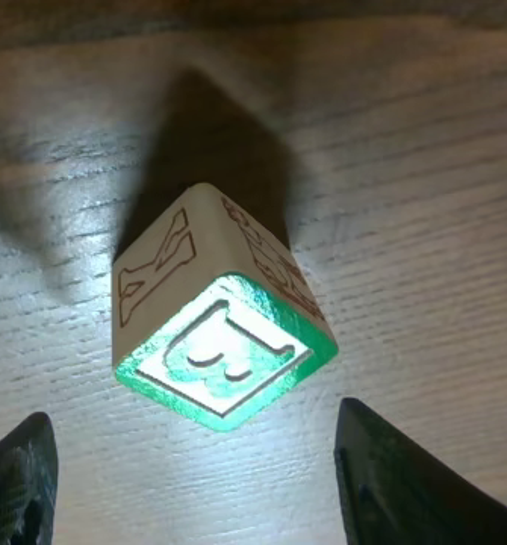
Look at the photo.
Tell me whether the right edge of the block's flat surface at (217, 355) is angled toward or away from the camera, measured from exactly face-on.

Away

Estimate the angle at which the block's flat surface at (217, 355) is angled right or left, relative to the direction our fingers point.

Right by 6 degrees

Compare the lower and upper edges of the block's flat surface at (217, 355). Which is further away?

Lower

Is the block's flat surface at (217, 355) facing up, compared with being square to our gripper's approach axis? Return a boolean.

False

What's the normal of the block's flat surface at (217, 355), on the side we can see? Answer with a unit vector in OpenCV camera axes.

[0.21, 0.58, -0.78]

